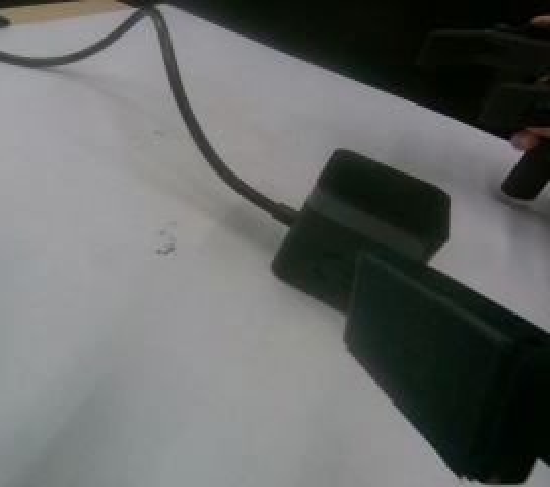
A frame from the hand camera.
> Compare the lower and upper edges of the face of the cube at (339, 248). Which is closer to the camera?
Upper
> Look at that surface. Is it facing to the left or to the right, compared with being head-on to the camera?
Left
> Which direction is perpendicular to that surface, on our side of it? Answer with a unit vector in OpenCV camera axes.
[-0.28, 0.47, -0.84]
